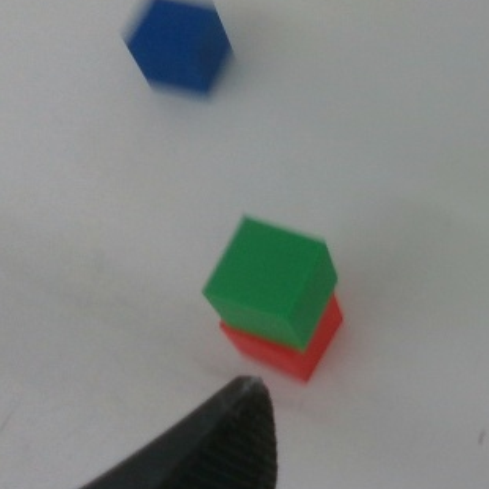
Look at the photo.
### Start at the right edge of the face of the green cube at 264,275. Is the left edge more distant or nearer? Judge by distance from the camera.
More distant.

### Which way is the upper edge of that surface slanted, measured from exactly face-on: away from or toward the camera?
Away from the camera.

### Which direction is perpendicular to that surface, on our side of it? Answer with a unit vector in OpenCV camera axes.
(-0.22, -0.45, -0.87)

